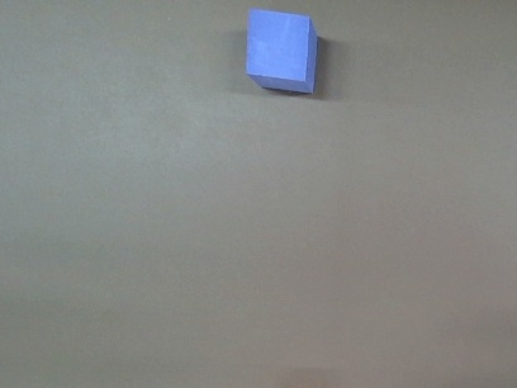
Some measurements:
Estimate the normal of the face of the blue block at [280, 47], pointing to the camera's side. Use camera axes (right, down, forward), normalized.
x=-0.22, y=0.00, z=-0.98
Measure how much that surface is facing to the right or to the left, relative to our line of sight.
To the left by 10 deg.
